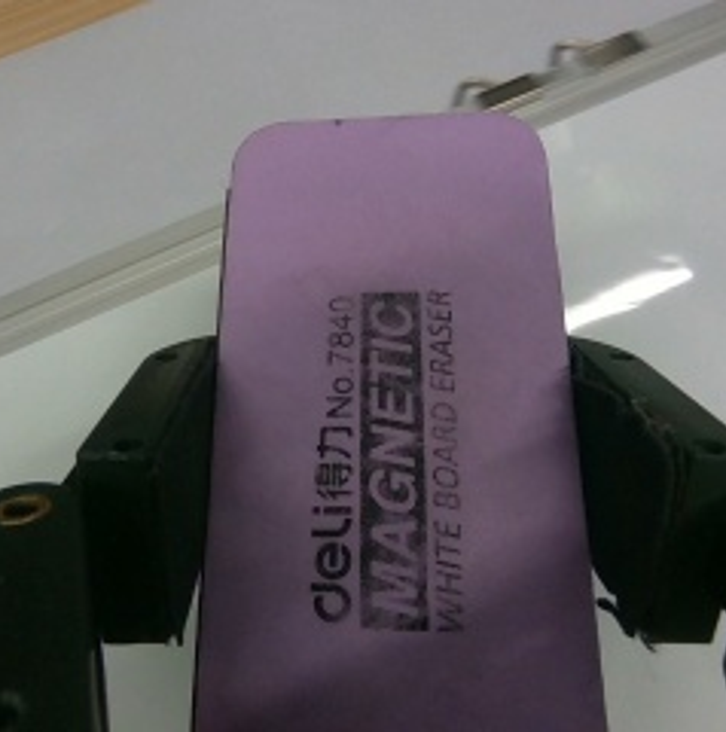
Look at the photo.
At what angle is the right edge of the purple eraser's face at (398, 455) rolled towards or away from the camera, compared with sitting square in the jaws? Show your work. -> Normal (right, down, forward): (-0.03, -0.32, -0.95)
Line between the fingertips: (1.00, 0.01, 0.06)
Result: 5 degrees towards
